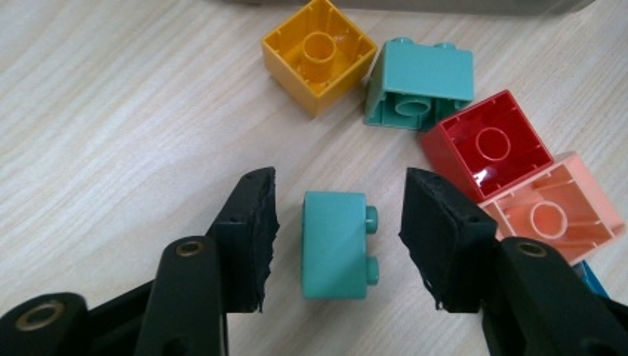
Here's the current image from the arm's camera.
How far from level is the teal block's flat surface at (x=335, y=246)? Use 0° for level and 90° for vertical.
1°.
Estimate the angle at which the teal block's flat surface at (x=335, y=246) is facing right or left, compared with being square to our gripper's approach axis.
3° right.
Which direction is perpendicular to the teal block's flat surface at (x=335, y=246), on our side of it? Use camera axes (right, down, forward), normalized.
x=0.04, y=-0.18, z=-0.98
